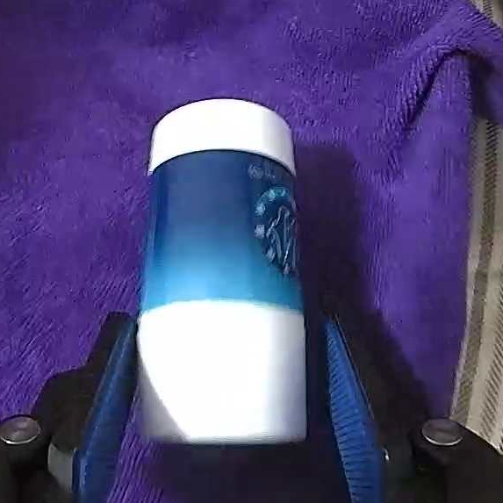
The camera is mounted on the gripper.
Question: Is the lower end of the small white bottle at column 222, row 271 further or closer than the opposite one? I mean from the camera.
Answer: Closer

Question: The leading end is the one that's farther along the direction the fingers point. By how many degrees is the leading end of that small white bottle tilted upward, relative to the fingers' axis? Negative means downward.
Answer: 47

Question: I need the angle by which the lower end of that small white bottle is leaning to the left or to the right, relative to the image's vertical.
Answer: 0 deg

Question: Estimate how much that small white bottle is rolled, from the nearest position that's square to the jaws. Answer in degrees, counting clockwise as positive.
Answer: -1

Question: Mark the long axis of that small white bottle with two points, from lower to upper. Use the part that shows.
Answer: column 223, row 443 and column 222, row 98

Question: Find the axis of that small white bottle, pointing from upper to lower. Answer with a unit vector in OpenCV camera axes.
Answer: x=0.03, y=0.93, z=-0.37

